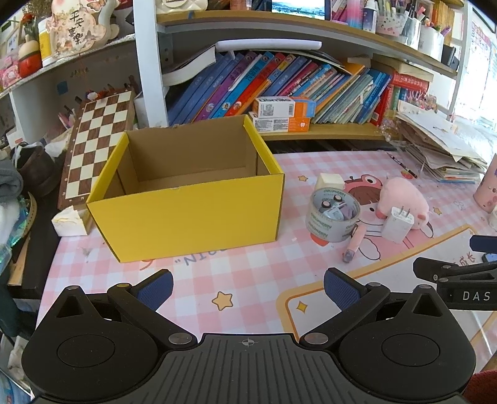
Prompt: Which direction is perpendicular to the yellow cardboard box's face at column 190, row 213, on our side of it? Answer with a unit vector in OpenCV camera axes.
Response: x=0.21, y=0.64, z=-0.74

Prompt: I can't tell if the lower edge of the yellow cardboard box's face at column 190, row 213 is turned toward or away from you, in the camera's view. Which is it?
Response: Away from me.

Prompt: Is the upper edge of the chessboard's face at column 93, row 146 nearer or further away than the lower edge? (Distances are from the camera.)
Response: Further away.

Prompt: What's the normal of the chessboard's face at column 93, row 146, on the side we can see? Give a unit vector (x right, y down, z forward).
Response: x=0.10, y=-0.35, z=-0.93

